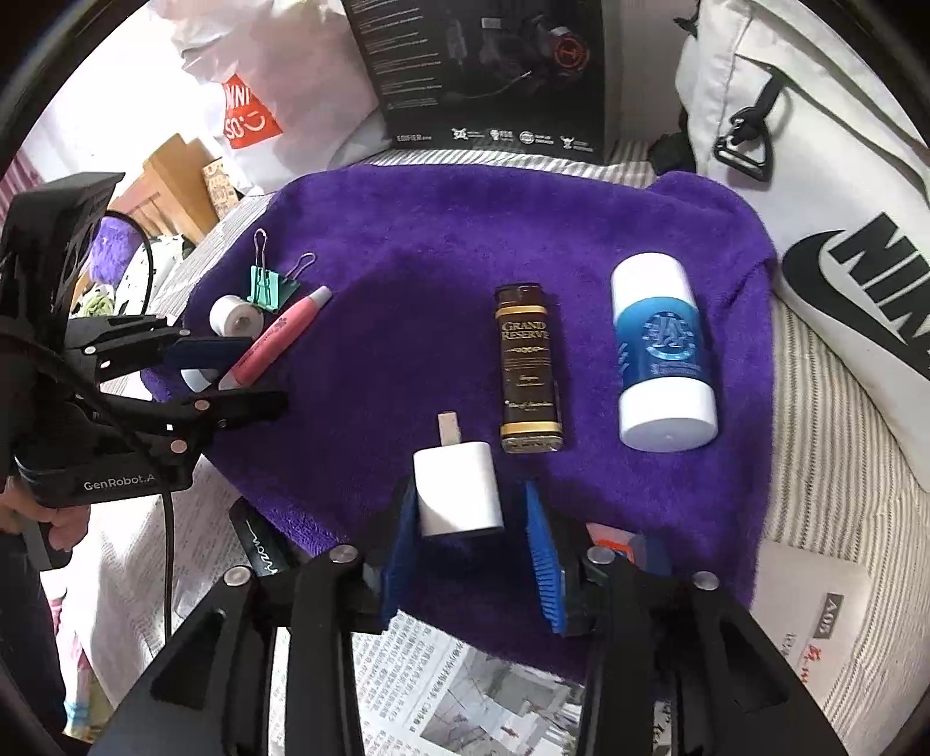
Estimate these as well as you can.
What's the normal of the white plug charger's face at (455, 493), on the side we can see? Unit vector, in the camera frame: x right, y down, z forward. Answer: (-0.21, -0.50, -0.84)
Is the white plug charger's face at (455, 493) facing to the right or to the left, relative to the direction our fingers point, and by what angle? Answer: 15° left
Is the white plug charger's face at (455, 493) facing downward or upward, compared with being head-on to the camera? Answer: up
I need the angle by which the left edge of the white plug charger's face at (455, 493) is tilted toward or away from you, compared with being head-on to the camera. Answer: 14° away
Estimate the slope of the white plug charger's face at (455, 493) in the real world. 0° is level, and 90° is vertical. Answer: 3°
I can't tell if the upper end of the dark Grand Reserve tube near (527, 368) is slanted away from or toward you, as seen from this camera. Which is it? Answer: away
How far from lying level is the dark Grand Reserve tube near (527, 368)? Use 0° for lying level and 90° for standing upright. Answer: 2°
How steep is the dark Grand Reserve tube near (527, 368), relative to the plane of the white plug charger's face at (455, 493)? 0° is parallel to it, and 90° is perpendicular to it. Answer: 1°
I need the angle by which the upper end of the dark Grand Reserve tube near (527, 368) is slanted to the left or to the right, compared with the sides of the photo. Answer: 5° left
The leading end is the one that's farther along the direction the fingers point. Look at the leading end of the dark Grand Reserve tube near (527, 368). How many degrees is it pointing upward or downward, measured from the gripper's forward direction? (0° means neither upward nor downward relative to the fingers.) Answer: 49° up
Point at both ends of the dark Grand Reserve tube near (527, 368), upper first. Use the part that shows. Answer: (519, 284) and (534, 454)
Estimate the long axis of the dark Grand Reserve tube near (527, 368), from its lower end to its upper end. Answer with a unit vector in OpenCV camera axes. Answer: (0.01, -0.87, 0.49)
